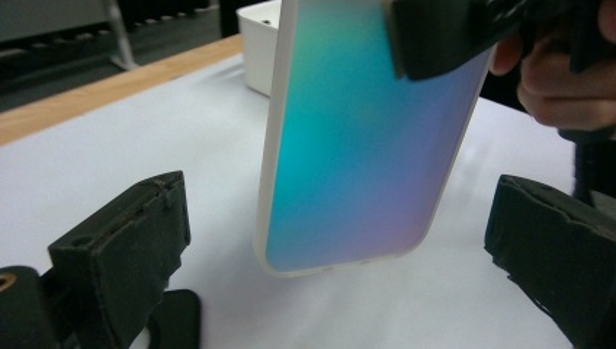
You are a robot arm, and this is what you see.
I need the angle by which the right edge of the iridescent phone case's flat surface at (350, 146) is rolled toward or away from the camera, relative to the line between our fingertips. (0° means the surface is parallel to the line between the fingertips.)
Away by 18°.
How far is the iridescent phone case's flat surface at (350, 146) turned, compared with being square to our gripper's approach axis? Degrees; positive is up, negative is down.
-15
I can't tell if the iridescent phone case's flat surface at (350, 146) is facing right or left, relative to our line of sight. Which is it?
Right.
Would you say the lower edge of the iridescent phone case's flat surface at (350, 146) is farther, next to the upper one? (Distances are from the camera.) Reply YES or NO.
YES
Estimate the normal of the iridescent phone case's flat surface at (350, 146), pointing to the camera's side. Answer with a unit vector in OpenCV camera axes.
(0.31, 0.52, -0.80)
